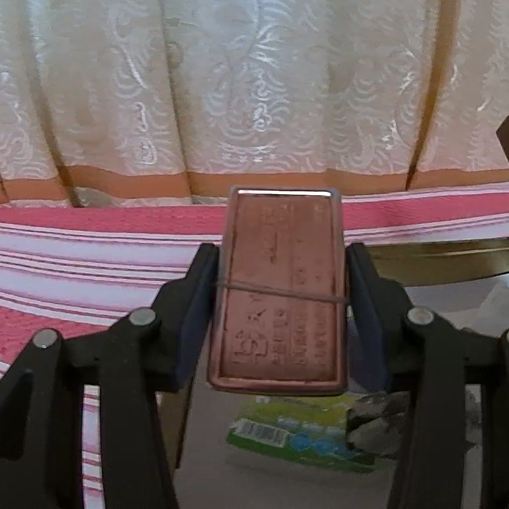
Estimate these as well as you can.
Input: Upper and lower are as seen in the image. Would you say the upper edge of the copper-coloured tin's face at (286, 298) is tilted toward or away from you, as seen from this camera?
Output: away from me
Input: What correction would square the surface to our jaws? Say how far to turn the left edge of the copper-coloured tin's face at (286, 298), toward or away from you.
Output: turn it 1° away from me
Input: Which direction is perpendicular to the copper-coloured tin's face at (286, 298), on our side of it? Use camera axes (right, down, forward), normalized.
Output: (-0.04, -0.40, -0.92)
